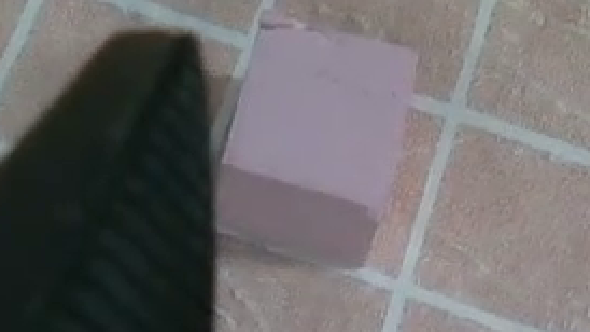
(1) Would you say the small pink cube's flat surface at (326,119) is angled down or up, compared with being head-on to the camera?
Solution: up
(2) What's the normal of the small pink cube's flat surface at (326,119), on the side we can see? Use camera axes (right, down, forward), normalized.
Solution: (0.11, -0.39, -0.91)
